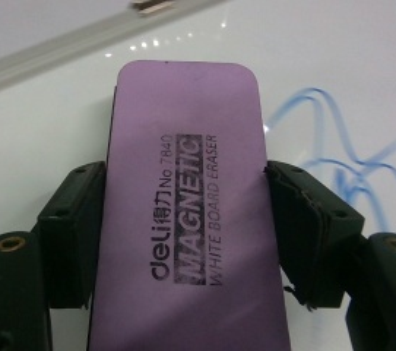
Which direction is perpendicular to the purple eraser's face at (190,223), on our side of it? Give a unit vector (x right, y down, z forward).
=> [0.13, -0.38, -0.91]
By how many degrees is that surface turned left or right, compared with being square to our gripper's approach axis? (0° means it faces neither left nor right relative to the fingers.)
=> 0°
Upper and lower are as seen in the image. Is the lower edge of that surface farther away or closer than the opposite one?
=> closer
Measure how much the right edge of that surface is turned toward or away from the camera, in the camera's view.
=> 7° away from the camera
